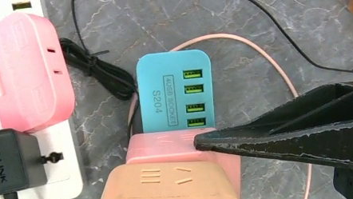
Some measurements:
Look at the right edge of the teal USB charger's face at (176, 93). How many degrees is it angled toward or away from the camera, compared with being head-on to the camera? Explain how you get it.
Normal (right, down, forward): (0.02, 0.01, -1.00)
Result: away from the camera by 1°
